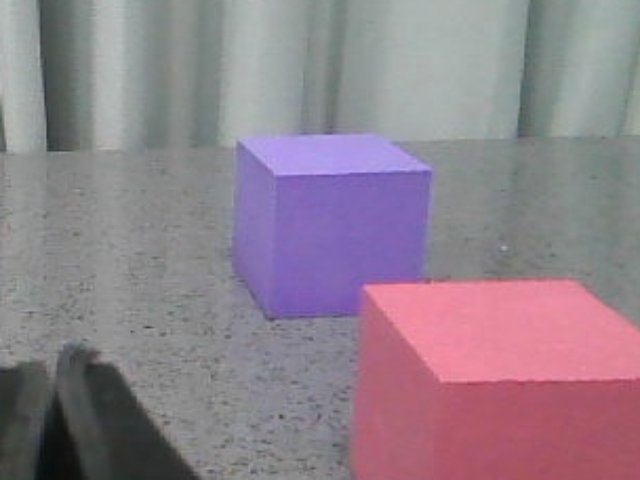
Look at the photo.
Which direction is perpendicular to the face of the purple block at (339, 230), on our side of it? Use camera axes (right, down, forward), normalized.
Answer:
(0.29, 0.35, -0.89)
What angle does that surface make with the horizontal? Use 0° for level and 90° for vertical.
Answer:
89°
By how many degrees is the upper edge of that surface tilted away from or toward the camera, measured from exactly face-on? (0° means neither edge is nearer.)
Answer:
21° toward
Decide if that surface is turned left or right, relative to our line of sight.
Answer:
Right
